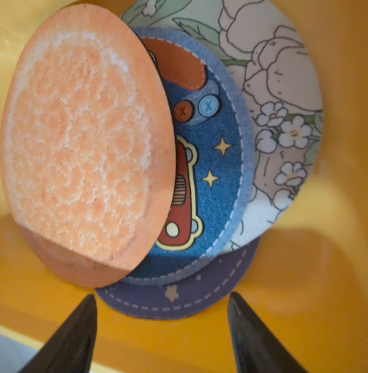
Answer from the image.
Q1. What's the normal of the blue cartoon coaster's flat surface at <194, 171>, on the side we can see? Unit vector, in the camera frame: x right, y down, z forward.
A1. (-0.29, 0.11, -0.95)

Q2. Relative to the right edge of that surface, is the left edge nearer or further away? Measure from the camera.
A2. further away

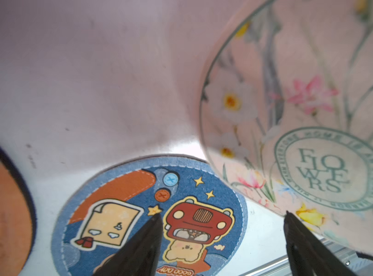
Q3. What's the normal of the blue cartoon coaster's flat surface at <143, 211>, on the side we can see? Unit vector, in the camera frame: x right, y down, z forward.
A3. (0.07, 0.35, -0.93)

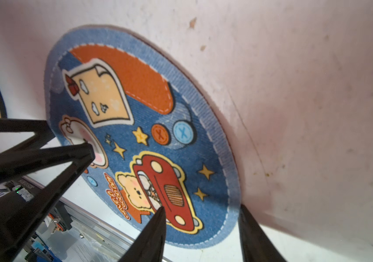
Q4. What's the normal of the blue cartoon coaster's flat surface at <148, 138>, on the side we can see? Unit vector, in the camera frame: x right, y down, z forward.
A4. (-0.47, 0.43, -0.77)

